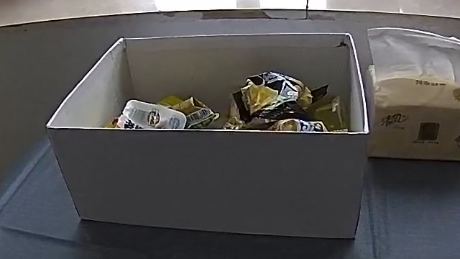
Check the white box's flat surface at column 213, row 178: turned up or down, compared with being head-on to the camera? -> Down.
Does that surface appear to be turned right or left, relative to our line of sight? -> Left.
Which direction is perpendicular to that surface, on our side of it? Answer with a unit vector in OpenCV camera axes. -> (-0.16, 0.55, -0.82)
